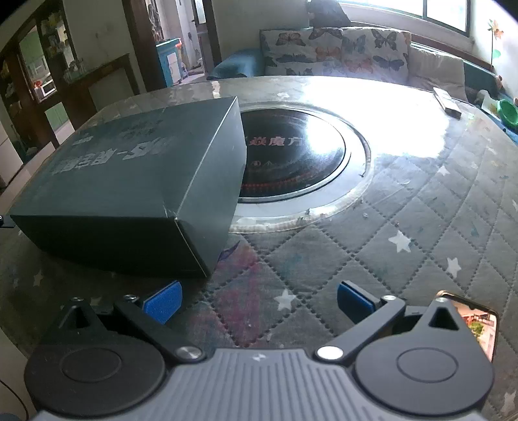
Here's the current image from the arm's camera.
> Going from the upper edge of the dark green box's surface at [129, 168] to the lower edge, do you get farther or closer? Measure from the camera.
Closer.
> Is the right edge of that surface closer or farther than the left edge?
Closer.
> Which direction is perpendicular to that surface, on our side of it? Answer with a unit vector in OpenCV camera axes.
x=-0.11, y=-0.68, z=-0.72
